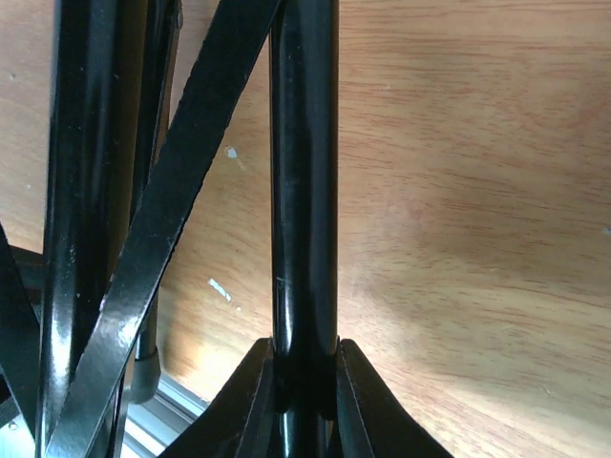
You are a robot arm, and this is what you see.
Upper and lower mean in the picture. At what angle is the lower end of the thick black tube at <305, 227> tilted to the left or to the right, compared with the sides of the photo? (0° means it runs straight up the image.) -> 0°
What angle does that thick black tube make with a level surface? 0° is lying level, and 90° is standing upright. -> 3°
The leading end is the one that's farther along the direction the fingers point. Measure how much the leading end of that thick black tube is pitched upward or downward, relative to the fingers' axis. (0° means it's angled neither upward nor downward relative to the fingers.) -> 71° up
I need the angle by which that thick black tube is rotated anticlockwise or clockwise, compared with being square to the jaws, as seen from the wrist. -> 0°
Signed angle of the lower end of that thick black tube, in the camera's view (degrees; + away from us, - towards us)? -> 10
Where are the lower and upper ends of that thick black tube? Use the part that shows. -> <306, 456> and <303, 0>
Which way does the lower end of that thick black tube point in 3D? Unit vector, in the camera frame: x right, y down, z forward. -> (0.01, 0.99, 0.13)
